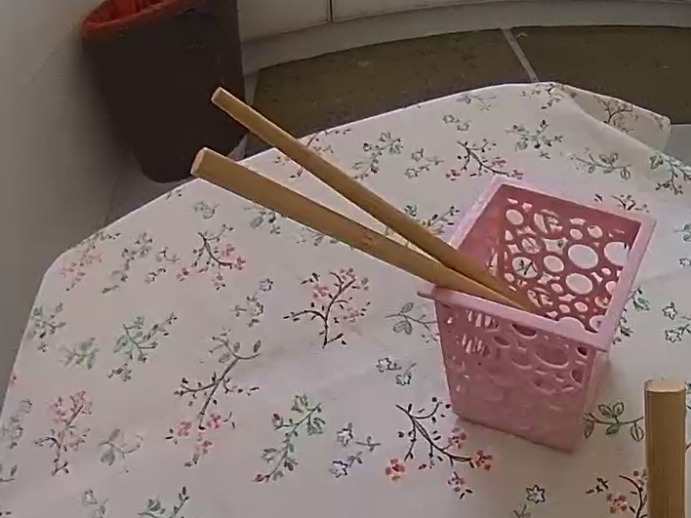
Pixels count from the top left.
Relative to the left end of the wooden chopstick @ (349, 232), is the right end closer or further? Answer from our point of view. further
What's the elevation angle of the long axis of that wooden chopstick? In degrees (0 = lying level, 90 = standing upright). 47 deg
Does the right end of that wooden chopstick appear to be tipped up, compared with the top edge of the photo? no
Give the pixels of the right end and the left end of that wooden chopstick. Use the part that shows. (508, 307) and (194, 160)
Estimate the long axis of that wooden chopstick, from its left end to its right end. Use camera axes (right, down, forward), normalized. [0.80, 0.35, 0.49]
